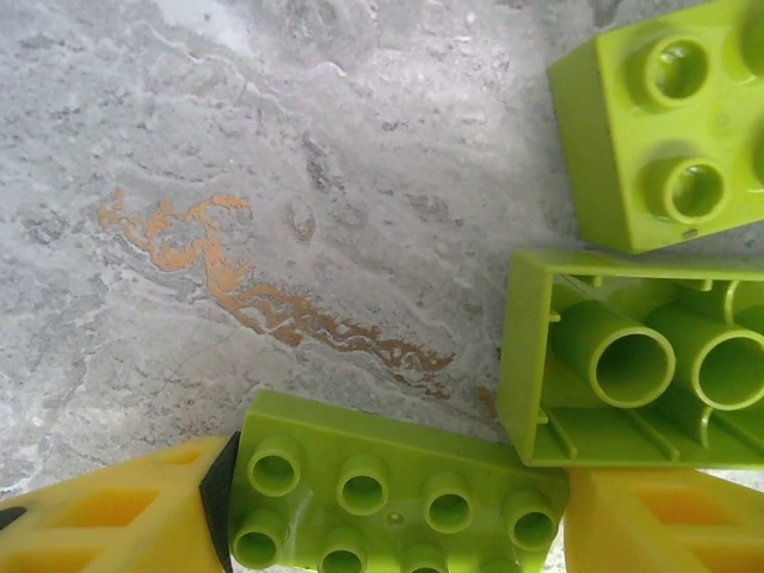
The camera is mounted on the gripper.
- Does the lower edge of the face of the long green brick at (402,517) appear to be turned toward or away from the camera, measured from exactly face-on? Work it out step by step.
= Normal (right, down, forward): x=-0.02, y=0.07, z=-1.00
Result: away from the camera
